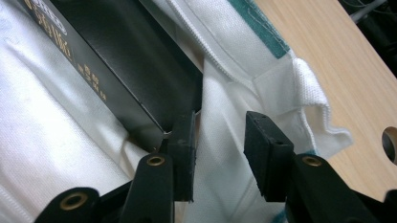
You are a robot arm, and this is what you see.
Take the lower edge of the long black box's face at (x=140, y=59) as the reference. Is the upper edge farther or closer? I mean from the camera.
farther

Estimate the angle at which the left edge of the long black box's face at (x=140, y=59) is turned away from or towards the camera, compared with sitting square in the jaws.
towards the camera by 18 degrees

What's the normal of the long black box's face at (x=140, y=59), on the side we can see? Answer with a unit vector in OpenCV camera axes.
(0.30, -0.24, -0.92)

